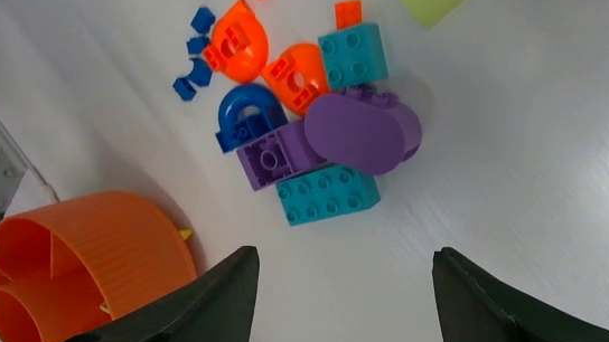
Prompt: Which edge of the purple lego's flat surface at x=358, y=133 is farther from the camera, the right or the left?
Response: left

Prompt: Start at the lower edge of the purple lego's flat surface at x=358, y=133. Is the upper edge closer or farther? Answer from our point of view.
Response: closer

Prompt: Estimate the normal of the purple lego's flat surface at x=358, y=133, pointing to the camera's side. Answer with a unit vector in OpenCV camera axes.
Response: x=-0.51, y=0.23, z=-0.83

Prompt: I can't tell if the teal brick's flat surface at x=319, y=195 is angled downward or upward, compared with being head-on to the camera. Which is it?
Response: down

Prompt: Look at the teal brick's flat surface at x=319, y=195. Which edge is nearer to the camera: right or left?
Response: right

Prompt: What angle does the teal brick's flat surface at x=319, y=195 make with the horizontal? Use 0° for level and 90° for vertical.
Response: 1°

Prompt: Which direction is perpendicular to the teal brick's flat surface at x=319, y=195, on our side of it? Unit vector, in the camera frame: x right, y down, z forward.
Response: x=-0.51, y=0.23, z=-0.83

